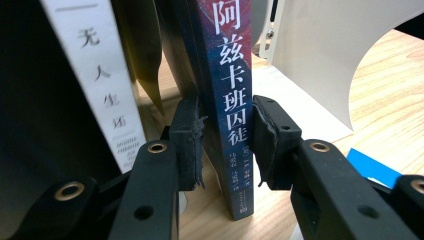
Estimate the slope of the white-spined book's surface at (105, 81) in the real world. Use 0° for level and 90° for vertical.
89°

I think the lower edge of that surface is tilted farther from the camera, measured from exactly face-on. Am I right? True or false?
true

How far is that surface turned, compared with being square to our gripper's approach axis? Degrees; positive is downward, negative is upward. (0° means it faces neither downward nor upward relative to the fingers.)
27

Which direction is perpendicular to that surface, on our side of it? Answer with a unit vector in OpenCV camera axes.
(0.50, 0.61, -0.61)

